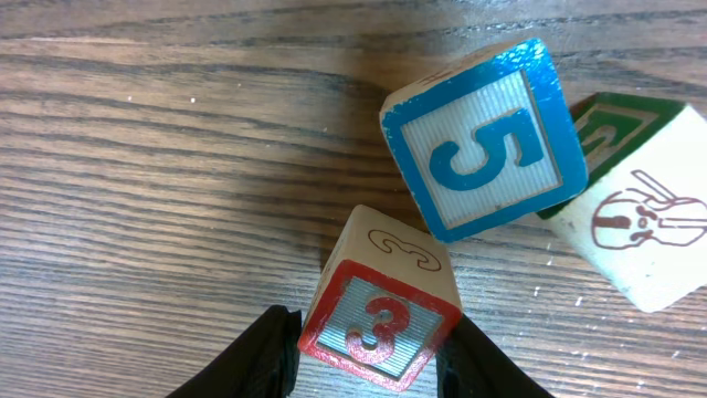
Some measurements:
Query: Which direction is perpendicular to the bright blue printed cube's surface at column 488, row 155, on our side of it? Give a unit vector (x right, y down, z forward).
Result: x=-0.14, y=0.35, z=-0.93
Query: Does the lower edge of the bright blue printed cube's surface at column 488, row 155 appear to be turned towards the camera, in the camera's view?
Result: No
